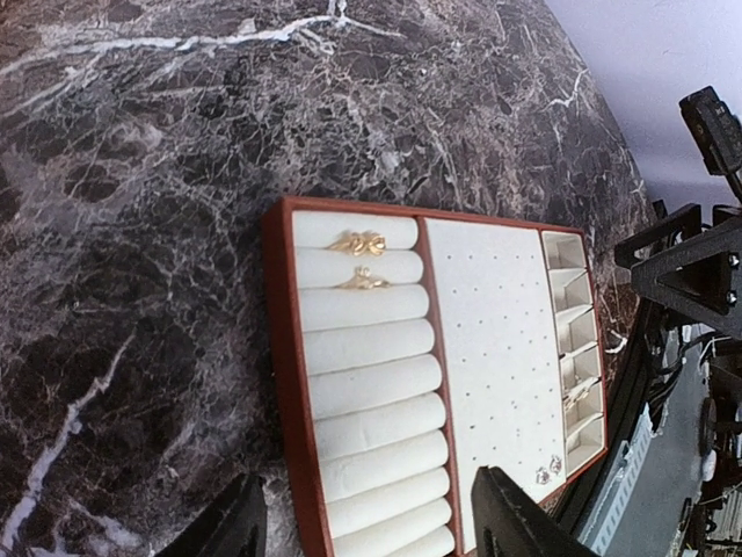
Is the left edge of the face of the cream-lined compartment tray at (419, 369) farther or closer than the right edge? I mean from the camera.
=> closer
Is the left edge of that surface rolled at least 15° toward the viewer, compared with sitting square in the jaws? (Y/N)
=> Y
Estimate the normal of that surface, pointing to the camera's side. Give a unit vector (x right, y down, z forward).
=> [0.54, -0.18, -0.82]
